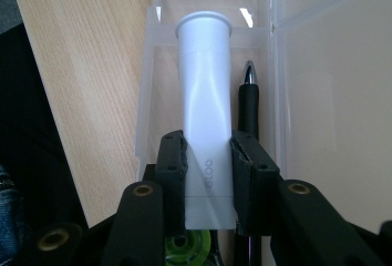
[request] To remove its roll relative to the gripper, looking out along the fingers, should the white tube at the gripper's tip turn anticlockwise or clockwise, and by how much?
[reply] turn it 1 degree clockwise
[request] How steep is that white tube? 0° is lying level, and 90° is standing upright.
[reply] 3 degrees
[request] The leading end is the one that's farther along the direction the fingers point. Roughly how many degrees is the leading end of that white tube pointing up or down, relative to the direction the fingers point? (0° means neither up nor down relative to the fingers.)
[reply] 65 degrees up
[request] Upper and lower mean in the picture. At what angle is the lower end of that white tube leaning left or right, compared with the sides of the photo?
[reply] 2 degrees right
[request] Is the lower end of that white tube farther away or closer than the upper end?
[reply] closer
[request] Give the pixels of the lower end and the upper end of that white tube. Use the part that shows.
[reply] x=210, y=229 and x=205, y=11
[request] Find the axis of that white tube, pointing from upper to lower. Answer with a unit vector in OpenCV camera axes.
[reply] x=0.02, y=0.99, z=-0.12
